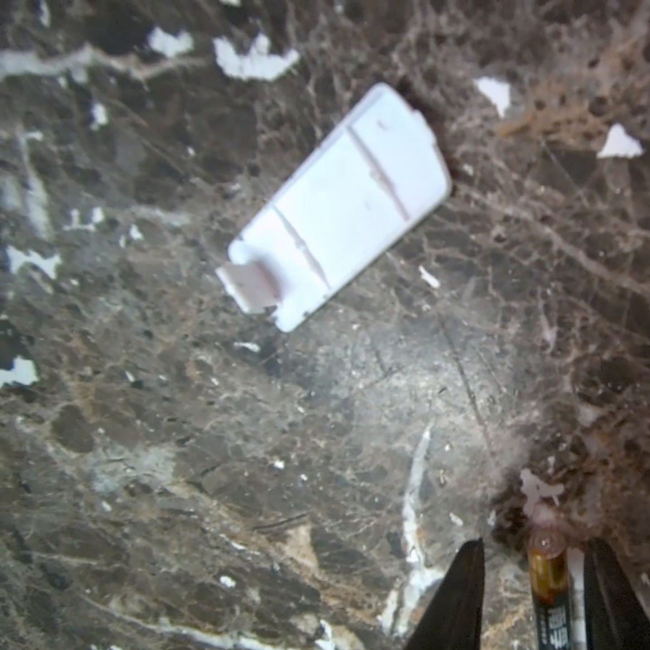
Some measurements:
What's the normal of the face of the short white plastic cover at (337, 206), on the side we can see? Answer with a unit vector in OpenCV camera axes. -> [-0.59, 0.21, -0.78]
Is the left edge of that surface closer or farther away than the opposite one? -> Farther away.
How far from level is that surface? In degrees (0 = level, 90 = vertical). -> 1 deg.
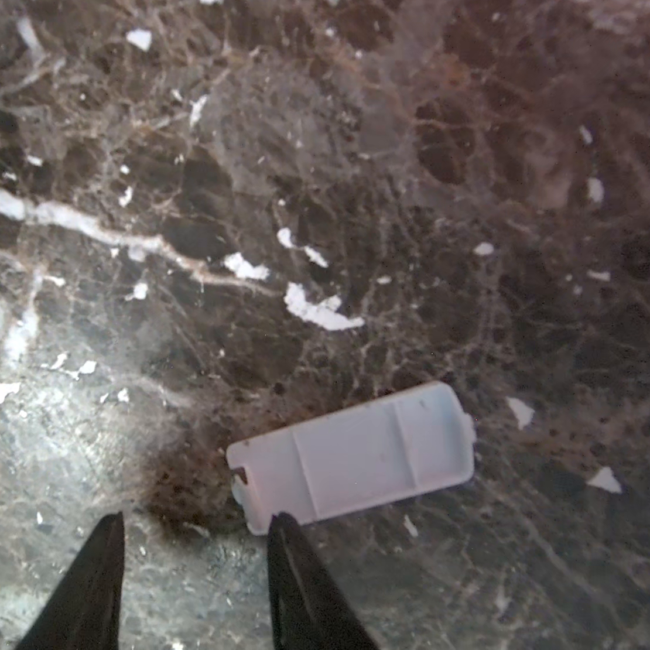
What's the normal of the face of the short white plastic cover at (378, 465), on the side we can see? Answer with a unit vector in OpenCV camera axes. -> [0.32, 0.18, -0.93]
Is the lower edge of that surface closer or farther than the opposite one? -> Farther.
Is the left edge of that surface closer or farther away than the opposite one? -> Closer.
